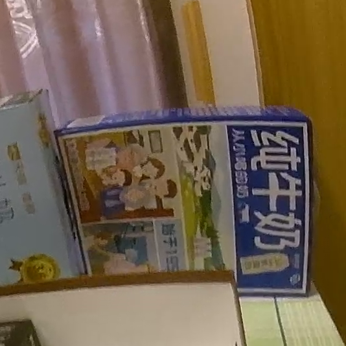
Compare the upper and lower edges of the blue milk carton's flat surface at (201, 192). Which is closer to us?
Upper.

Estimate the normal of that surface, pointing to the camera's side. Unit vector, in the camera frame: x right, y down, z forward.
[-0.02, 0.25, -0.97]

